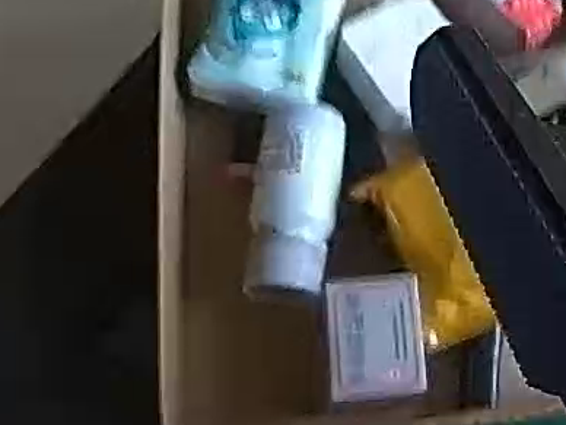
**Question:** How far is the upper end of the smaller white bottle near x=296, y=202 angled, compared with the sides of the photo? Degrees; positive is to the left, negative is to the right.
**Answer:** -7

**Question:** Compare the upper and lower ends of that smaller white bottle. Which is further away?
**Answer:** the upper end

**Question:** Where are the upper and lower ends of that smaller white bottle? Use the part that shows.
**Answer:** x=307, y=102 and x=283, y=301

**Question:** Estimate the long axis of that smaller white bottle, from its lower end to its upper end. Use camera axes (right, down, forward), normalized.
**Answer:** x=0.10, y=-0.94, z=0.32

